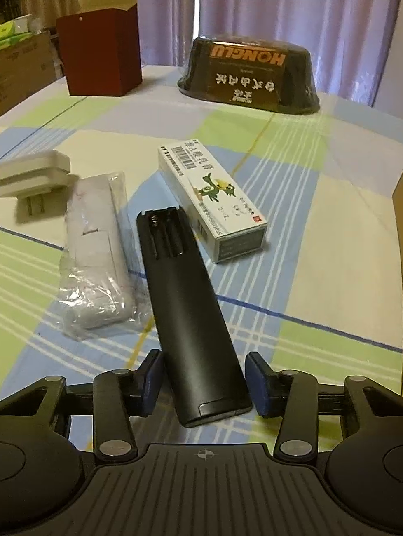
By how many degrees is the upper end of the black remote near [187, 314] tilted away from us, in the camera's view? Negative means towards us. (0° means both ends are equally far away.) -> 31
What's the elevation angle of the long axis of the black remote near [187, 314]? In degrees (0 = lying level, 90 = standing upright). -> 1°
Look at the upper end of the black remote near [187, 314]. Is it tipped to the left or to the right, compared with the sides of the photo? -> To the left
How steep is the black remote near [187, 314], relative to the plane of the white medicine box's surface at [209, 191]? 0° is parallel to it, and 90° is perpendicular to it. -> 1°
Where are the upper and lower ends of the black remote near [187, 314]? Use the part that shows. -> [156, 208] and [221, 420]
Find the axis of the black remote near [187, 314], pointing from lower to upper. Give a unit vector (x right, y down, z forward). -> x=-0.28, y=-0.77, z=0.57
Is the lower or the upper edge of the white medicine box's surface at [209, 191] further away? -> The upper edge
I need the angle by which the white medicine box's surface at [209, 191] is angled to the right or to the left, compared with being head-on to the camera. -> 0°
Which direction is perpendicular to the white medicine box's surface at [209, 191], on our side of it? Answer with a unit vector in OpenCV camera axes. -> x=-0.02, y=-0.60, z=-0.80
